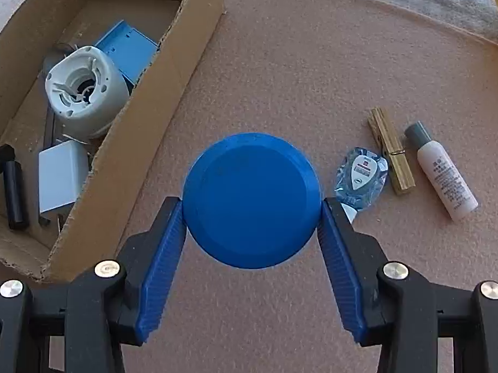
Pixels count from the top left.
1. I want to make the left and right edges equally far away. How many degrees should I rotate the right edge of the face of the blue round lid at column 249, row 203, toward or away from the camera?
turn it 1 degree away from the camera
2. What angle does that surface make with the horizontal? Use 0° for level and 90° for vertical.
21 degrees
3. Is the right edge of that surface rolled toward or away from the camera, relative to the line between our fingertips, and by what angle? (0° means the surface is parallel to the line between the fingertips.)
1 degree toward
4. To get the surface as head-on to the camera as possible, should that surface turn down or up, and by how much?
turn it 5 degrees up
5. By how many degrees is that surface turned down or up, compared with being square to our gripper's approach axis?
25 degrees up
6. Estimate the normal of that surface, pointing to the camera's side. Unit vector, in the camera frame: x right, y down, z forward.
x=-0.01, y=0.04, z=-1.00
